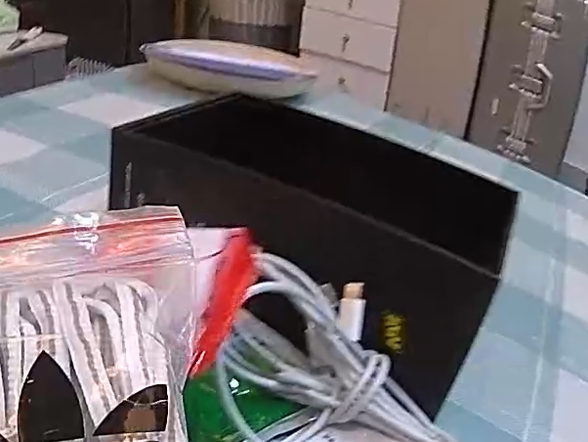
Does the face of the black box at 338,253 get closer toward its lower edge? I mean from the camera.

no

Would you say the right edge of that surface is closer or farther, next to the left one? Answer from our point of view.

closer

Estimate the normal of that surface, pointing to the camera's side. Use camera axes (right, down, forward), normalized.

x=-0.40, y=0.29, z=-0.87

